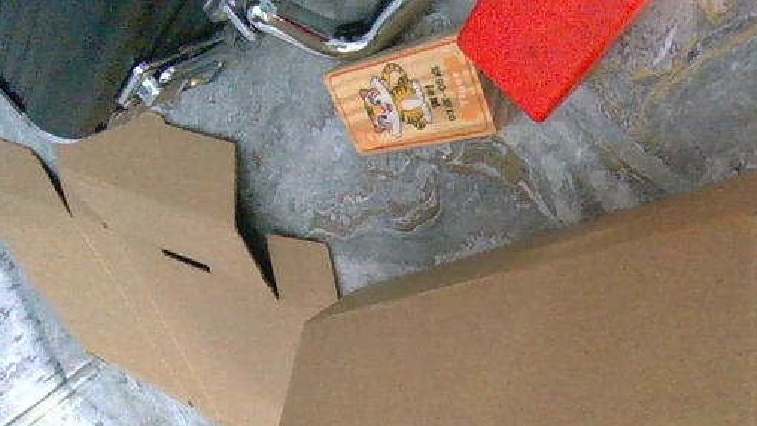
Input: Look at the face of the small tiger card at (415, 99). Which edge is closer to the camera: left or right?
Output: the right edge
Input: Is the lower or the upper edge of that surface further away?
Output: the lower edge
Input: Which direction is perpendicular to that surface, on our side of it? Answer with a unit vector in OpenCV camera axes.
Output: (-0.59, 0.50, -0.63)
